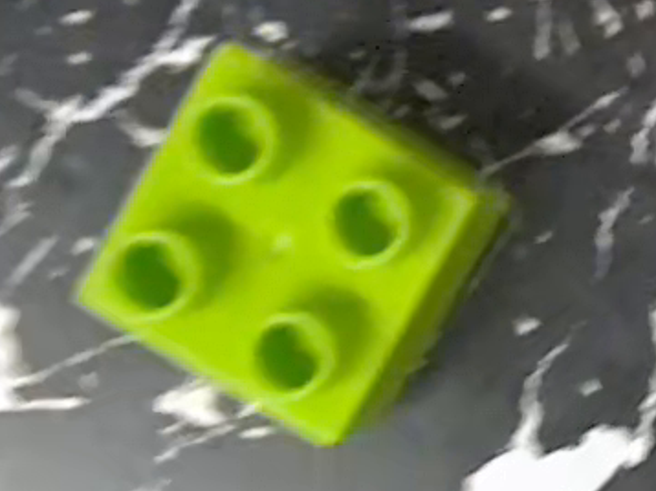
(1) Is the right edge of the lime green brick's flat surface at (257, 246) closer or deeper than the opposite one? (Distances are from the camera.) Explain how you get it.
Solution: Normal (right, down, forward): (-0.29, 0.00, -0.96)
Result: closer
